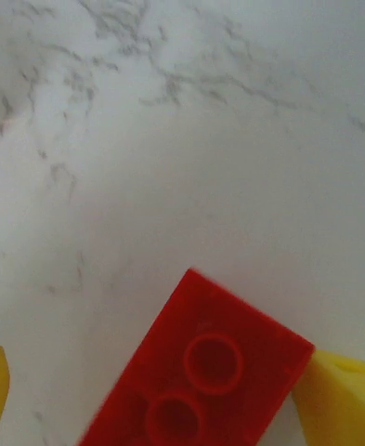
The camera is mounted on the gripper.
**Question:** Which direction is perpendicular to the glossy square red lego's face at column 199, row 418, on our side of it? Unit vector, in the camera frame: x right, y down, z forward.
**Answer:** [-0.11, -0.10, -0.99]

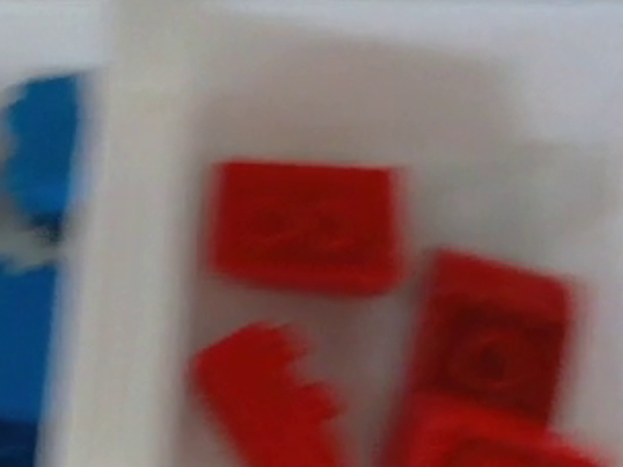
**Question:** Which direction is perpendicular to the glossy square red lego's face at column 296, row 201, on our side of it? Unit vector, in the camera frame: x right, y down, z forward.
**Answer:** [0.16, -0.27, -0.95]

